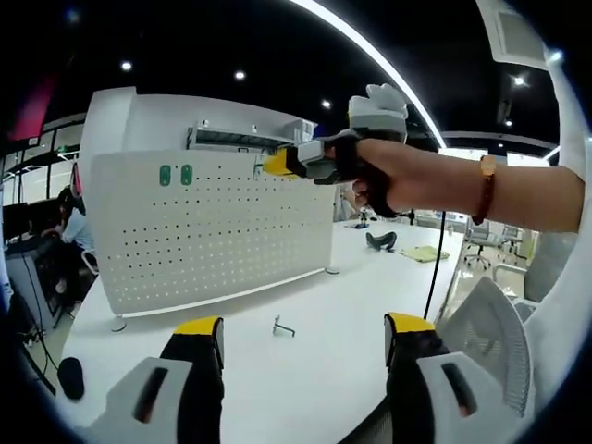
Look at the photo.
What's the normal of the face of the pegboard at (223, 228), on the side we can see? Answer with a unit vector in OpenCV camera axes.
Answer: (0.62, 0.13, -0.77)
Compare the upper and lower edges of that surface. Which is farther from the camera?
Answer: The lower edge
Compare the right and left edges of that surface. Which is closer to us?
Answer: The left edge
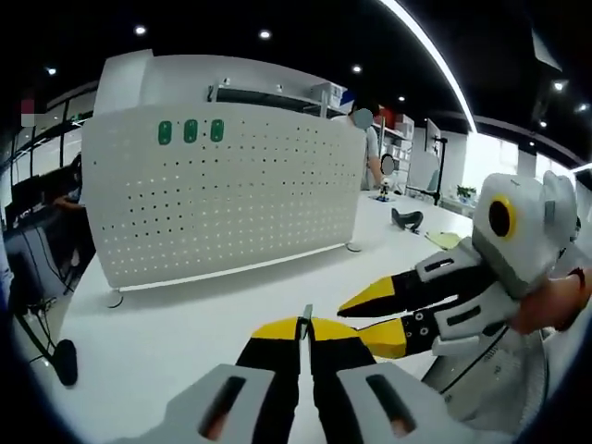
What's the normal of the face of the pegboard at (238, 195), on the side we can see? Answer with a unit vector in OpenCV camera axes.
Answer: (0.53, 0.33, -0.78)
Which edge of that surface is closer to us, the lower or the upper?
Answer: The upper edge
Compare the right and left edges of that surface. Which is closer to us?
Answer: The left edge
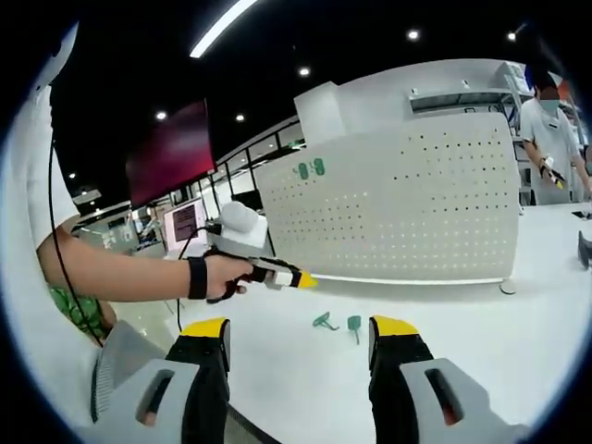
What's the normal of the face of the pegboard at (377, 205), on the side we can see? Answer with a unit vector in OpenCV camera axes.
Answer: (-0.60, 0.28, -0.75)
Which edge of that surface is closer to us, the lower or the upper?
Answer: The upper edge
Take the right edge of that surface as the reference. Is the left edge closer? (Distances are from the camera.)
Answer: No
